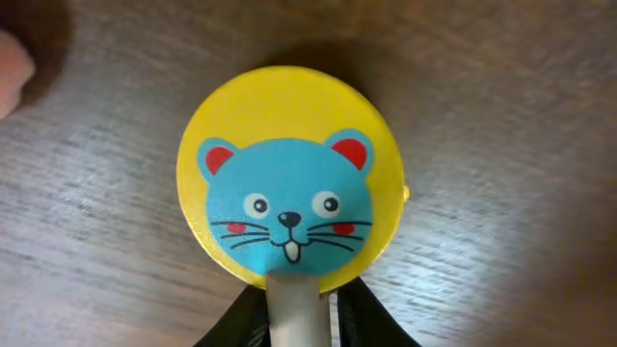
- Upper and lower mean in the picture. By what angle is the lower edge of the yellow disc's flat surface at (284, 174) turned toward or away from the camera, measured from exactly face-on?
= Away by 16°
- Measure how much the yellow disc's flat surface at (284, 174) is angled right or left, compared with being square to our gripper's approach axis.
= Left by 4°
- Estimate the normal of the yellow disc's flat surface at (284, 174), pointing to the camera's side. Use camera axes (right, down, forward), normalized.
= x=-0.07, y=0.28, z=-0.96
